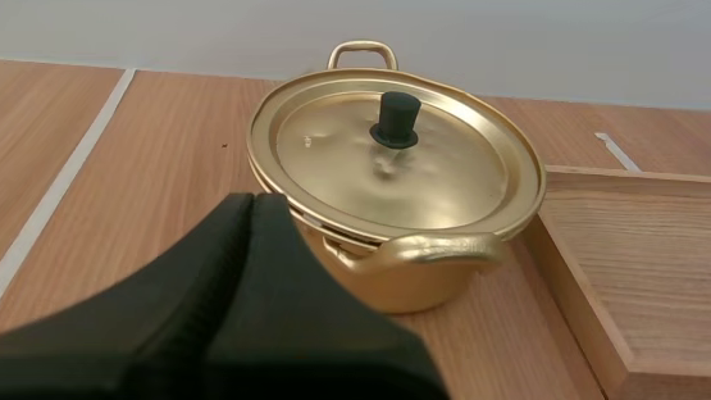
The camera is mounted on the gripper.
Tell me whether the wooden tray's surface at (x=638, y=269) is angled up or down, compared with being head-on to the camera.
up

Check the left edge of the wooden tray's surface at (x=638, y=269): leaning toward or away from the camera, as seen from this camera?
toward

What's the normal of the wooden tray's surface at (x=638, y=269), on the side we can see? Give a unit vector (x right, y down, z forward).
x=0.14, y=-0.75, z=-0.65

